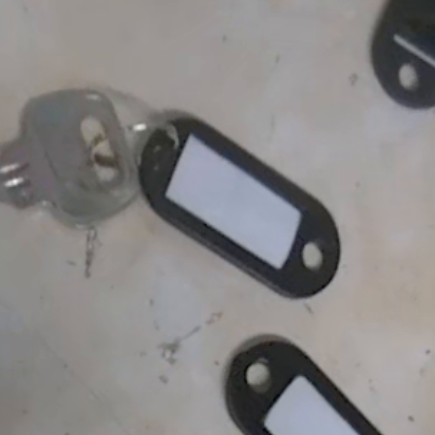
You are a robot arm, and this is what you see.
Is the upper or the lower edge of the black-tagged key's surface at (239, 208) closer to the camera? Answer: Lower
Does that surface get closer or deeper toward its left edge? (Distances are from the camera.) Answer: Closer
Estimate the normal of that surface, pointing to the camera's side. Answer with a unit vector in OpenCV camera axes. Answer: [0.36, -0.29, -0.89]
